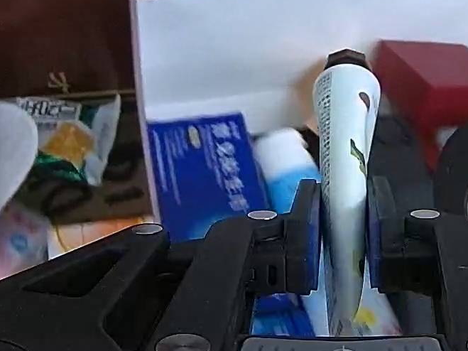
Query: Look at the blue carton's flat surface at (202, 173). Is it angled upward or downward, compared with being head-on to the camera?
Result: up
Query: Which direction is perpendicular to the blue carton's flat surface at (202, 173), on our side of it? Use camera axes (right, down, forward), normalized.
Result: (0.08, -0.45, -0.89)
